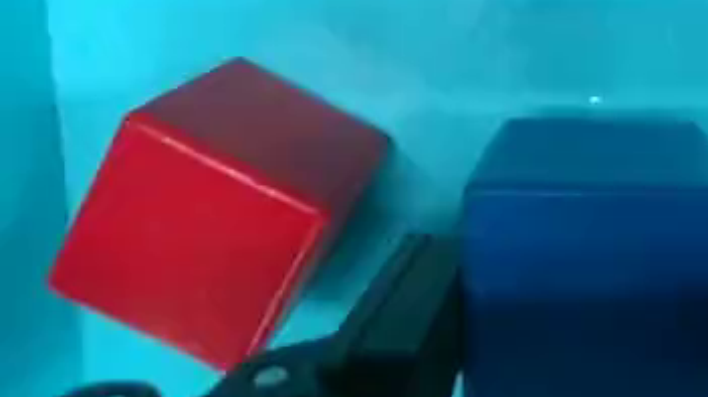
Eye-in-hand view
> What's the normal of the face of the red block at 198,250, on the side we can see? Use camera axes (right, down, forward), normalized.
x=-0.33, y=0.39, z=-0.86
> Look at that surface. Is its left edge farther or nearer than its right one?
farther
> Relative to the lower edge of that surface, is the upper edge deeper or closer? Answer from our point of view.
closer
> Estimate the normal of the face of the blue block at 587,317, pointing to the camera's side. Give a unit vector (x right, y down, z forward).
x=-0.30, y=0.30, z=-0.91
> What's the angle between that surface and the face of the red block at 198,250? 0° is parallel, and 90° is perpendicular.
6°
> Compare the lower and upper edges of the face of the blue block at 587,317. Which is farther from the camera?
the lower edge
